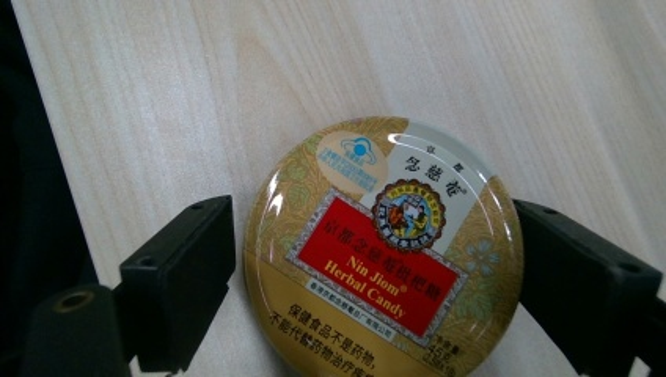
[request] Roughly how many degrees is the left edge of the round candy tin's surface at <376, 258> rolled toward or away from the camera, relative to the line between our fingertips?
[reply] away by 1°
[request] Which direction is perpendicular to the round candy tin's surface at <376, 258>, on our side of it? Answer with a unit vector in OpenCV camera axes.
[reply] x=-0.01, y=-0.07, z=-1.00
